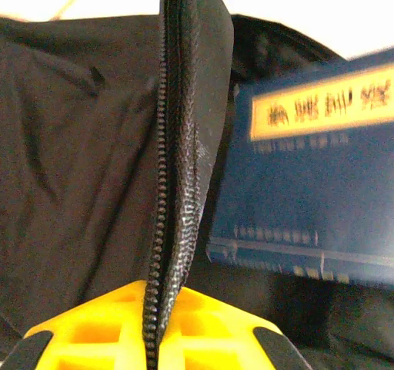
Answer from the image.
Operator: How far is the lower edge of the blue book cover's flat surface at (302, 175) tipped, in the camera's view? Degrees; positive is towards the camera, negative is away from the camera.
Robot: 15
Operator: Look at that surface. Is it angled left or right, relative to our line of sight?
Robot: left
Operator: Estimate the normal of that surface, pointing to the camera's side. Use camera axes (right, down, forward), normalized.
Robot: [-0.62, -0.23, -0.75]
